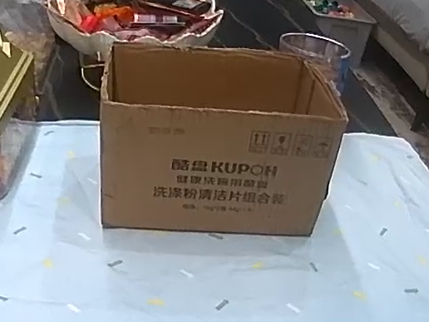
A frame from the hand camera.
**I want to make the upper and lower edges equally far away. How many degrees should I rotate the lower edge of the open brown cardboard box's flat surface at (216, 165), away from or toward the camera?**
turn it 37° toward the camera

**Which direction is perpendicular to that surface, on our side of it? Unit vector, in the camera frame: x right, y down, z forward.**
x=0.09, y=0.59, z=-0.80

